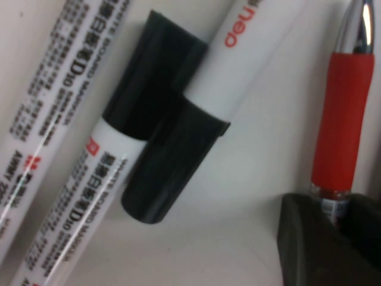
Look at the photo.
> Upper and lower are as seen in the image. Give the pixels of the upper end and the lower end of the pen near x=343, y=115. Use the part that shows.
x=363, y=0 and x=324, y=221
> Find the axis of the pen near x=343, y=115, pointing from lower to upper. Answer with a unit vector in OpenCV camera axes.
[0.06, -0.96, -0.26]
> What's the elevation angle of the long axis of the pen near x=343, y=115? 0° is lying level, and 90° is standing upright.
2 degrees.
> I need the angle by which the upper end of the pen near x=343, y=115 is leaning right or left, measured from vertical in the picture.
Right by 10 degrees.
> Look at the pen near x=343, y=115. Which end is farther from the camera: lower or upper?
Lower.
